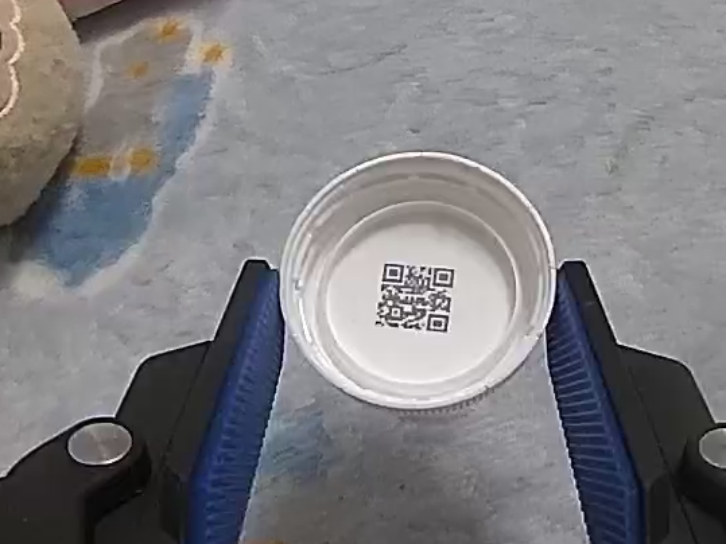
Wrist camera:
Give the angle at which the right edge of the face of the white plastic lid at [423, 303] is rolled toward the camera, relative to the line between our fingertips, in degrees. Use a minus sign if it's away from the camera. 2
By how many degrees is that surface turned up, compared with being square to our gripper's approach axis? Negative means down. 42
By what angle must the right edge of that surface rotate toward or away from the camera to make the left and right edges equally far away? Turn it 2° away from the camera
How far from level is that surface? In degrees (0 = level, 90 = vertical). 14°
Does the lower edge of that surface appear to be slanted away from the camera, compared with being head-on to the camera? No
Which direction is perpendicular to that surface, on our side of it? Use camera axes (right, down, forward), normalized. (-0.10, -0.27, -0.96)
